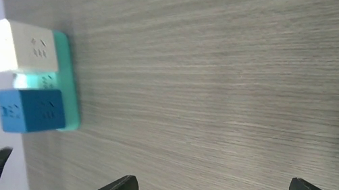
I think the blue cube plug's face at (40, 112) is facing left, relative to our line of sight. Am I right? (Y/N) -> N
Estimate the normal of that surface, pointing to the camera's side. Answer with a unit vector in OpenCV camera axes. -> x=0.81, y=-0.03, z=-0.59
